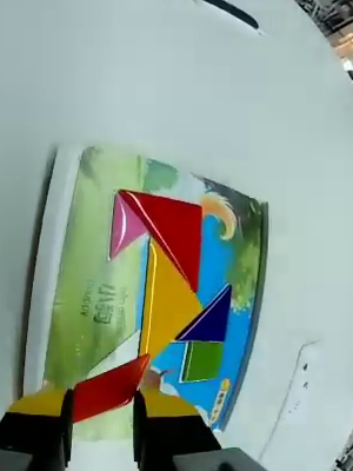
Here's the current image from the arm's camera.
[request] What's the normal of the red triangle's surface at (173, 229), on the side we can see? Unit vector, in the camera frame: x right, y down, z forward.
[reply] [0.46, -0.13, -0.88]
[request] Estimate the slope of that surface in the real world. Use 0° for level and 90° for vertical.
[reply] 2°
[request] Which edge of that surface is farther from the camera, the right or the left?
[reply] the right edge
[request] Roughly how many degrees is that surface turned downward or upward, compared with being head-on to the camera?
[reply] upward by 10°
